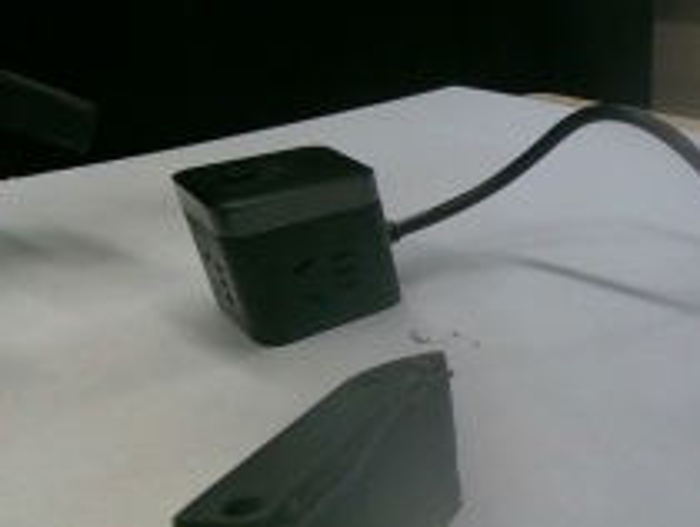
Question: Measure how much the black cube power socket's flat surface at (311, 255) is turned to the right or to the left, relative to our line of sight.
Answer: right by 18 degrees

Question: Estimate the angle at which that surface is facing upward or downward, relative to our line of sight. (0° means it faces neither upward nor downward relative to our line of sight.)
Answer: down by 17 degrees

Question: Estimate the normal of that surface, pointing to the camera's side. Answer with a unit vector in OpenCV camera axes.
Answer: (0.34, 0.28, -0.90)

